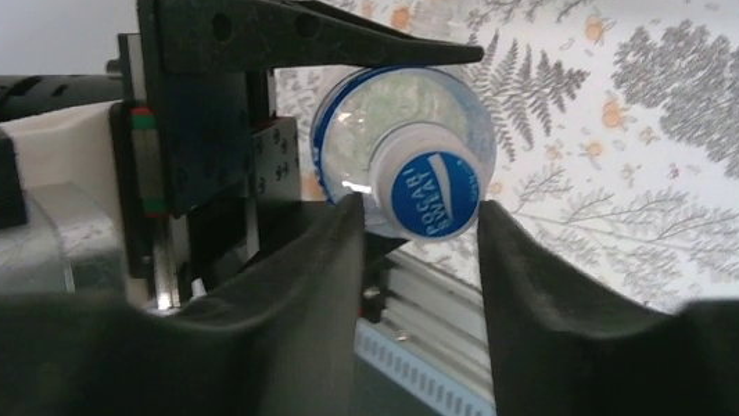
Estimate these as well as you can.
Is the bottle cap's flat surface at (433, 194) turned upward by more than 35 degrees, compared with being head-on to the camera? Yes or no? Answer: no
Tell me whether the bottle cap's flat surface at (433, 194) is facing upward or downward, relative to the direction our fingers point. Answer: up
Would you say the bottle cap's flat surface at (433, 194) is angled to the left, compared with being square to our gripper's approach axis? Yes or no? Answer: no
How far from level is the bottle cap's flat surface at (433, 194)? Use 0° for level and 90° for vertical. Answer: 52 degrees
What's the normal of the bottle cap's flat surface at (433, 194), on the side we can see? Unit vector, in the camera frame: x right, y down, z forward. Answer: (0.07, 0.32, -0.95)
